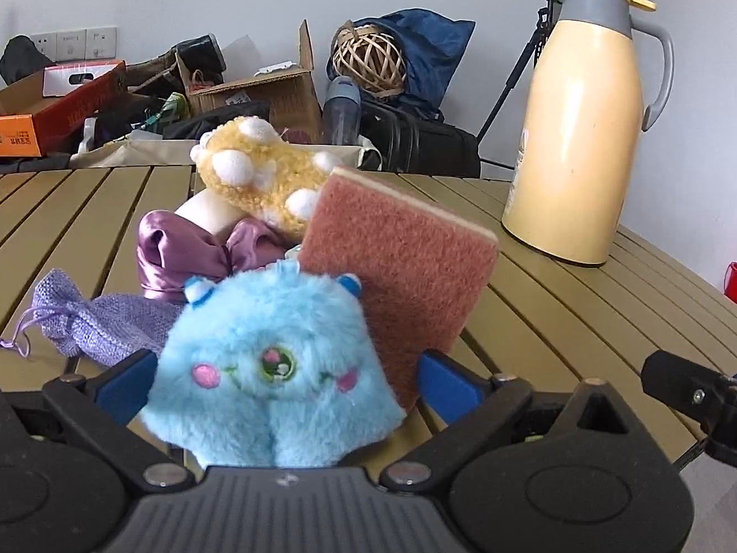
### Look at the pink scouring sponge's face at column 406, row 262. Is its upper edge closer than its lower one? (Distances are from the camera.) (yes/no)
yes

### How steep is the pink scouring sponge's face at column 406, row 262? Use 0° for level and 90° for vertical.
82 degrees

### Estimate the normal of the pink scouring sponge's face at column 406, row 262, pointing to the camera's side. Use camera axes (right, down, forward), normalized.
[0.02, 0.35, -0.94]

